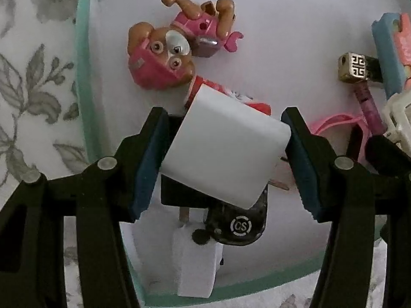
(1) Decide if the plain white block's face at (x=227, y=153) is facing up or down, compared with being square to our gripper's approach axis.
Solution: Up
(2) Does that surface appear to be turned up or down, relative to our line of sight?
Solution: Down
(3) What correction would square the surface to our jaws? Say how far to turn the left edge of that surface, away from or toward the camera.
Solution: Turn it toward the camera by 2 deg
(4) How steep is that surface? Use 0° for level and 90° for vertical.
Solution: 13 deg
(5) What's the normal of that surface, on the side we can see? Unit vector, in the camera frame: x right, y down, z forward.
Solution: [-0.09, 0.28, -0.96]
